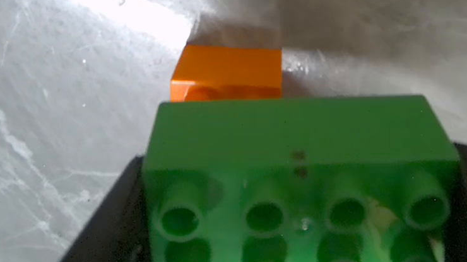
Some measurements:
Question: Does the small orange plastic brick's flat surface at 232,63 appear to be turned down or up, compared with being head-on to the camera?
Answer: up

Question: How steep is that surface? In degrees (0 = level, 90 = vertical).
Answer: 86°

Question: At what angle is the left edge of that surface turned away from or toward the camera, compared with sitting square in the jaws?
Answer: toward the camera by 4°

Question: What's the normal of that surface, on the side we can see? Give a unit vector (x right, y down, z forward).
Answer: (0.04, -0.81, -0.58)

